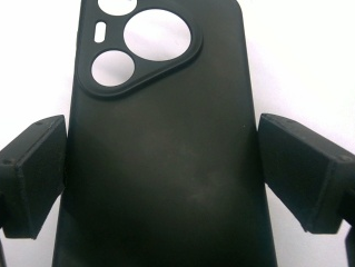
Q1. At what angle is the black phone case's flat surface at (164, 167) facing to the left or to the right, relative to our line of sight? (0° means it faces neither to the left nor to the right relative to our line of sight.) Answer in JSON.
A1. {"direction": "right", "degrees": 3}

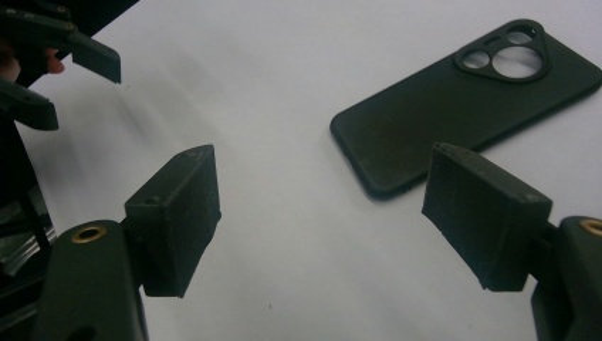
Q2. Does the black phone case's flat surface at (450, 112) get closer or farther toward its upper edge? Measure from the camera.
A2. Farther

